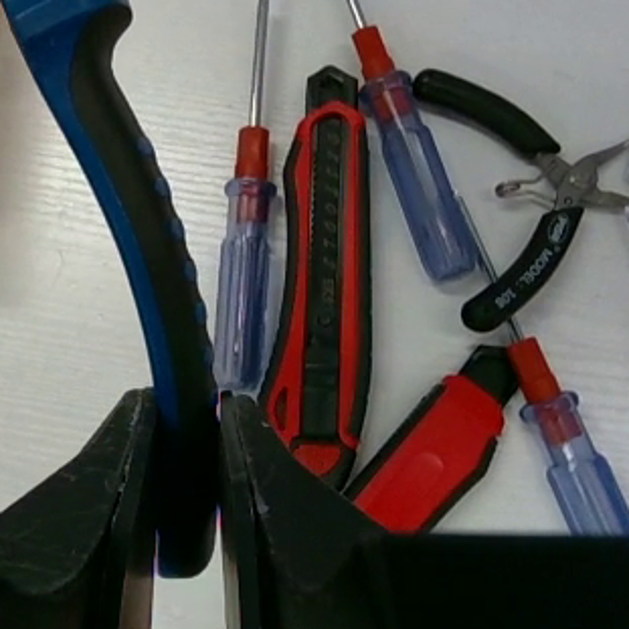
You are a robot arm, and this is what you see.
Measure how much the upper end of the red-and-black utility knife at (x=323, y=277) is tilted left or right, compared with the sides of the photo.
right by 3°
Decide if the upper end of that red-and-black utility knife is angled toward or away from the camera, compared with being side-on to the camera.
away from the camera
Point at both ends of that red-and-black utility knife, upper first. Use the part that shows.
(x=333, y=67) and (x=312, y=484)
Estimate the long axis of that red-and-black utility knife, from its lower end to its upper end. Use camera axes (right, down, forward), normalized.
[0.05, -0.99, 0.13]
